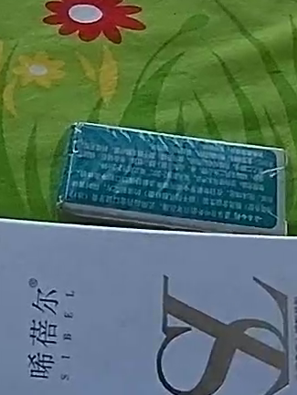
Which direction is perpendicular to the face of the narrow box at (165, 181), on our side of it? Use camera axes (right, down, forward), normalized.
x=0.13, y=-0.35, z=-0.93

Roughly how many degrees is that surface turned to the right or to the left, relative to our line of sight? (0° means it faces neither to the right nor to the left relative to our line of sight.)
10° to the right.

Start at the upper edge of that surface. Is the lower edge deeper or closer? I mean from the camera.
Closer.

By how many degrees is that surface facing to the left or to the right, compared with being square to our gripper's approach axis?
8° to the right.

